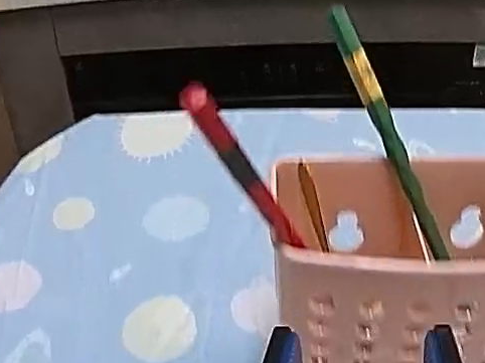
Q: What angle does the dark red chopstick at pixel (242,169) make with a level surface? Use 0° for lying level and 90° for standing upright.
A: 66°
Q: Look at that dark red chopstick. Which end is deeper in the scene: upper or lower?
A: the lower end
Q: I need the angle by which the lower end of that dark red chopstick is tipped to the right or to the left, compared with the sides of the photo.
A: 35° to the right
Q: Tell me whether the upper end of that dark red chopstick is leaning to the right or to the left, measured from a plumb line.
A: to the left
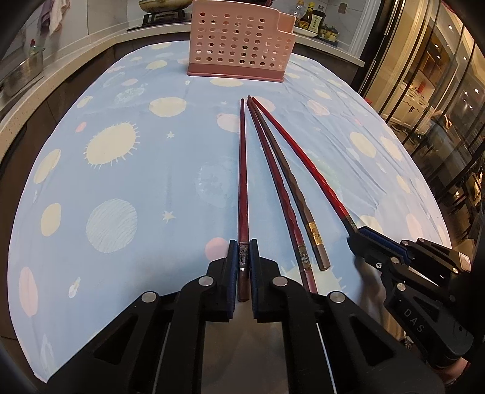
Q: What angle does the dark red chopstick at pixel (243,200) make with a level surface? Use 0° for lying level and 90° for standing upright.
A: 2°
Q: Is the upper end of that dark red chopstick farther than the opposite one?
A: yes
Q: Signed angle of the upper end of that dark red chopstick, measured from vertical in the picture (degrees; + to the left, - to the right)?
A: 1
